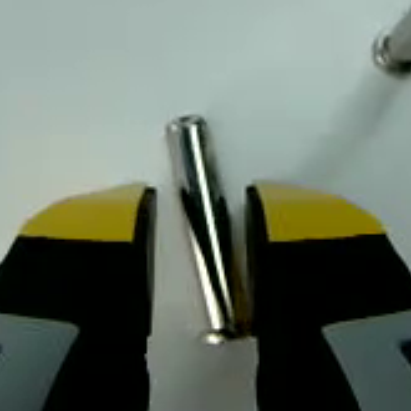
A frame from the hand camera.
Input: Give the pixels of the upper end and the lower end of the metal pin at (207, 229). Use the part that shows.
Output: (183, 116) and (233, 339)
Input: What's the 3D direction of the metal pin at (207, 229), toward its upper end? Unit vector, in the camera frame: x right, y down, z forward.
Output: x=-0.21, y=-0.97, z=0.15
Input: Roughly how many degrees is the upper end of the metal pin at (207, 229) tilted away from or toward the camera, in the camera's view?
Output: 6 degrees away.
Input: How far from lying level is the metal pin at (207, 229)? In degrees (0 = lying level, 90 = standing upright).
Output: 0 degrees.
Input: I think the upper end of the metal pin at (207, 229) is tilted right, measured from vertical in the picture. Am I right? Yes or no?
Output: No.
